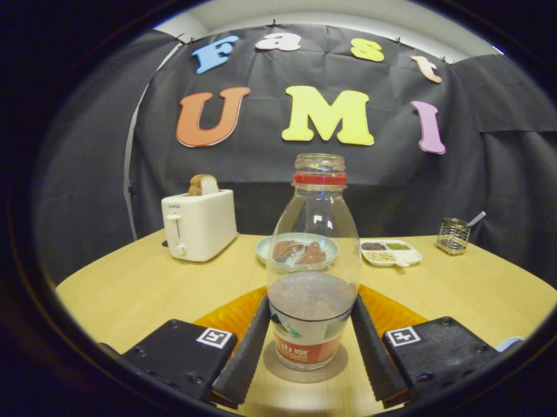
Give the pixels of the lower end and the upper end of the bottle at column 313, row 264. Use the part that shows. column 301, row 369 and column 323, row 154
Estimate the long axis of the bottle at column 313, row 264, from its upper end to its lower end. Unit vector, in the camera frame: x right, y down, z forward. [-0.08, 1.00, -0.02]
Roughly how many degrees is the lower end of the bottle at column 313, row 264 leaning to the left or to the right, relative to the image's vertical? left by 6°
